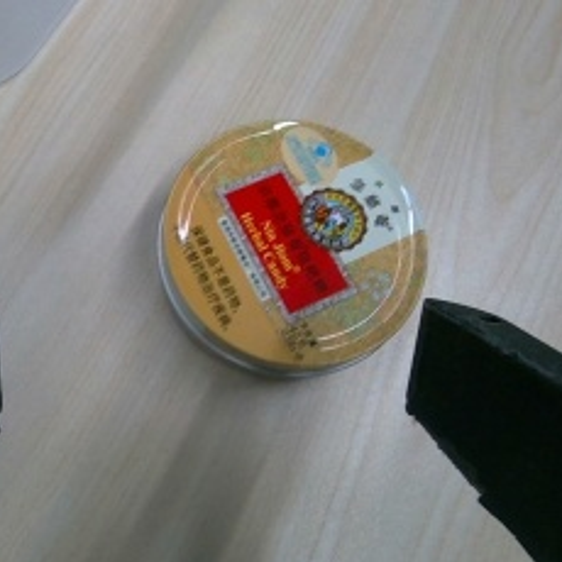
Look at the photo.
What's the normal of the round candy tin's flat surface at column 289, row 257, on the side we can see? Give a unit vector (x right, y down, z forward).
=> x=0.26, y=-0.32, z=-0.91
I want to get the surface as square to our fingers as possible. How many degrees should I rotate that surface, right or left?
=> turn it 3 deg left
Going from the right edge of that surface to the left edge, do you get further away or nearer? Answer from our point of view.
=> nearer
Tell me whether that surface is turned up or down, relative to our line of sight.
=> up
